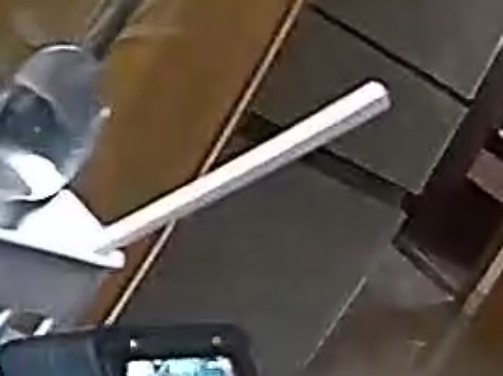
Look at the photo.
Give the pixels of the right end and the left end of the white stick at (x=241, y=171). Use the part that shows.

(x=387, y=90) and (x=91, y=248)

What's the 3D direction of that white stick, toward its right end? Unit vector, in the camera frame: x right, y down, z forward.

[0.89, -0.44, -0.10]

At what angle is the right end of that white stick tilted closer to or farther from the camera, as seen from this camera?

closer to the camera by 6 degrees

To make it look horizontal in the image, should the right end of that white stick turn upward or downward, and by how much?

turn it downward by 28 degrees

